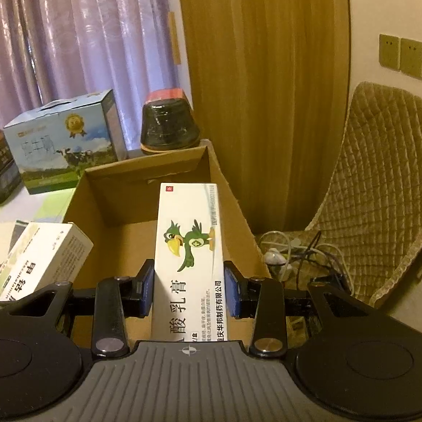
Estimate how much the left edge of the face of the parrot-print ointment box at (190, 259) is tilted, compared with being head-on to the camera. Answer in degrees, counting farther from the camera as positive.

-1

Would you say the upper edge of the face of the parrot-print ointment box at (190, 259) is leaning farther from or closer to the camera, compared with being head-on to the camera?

farther

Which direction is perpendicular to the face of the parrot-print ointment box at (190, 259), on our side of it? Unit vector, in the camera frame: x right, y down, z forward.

x=0.07, y=-0.58, z=-0.81

